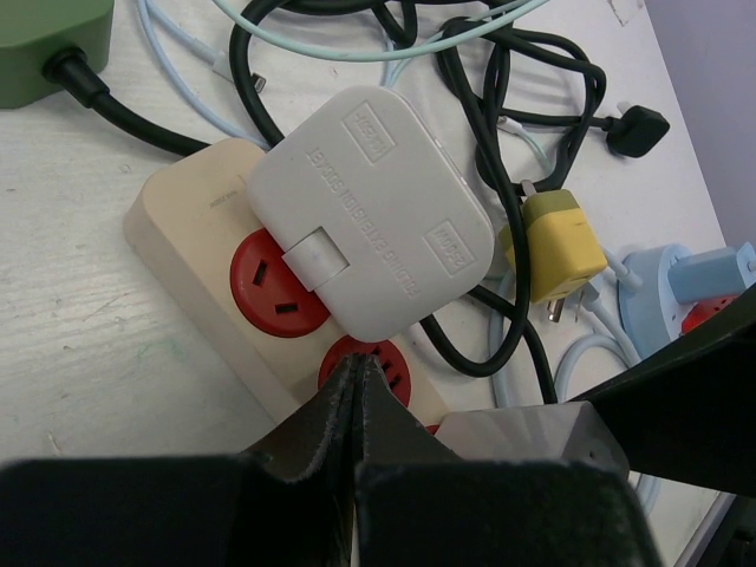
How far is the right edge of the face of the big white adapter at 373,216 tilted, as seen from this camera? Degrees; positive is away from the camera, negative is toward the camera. -14
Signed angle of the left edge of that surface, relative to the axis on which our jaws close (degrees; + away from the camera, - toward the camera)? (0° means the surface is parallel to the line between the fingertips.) 13
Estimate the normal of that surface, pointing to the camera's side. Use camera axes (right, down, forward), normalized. [-0.22, 0.28, -0.93]
